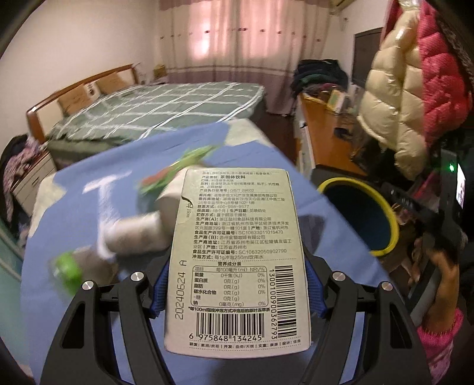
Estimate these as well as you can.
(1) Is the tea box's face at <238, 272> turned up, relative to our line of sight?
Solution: yes
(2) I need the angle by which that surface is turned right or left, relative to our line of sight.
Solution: 1° right
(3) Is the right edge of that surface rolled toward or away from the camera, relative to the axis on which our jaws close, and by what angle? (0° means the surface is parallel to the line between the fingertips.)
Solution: 1° toward
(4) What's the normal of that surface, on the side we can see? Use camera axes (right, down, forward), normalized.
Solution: [0.00, -0.60, -0.80]
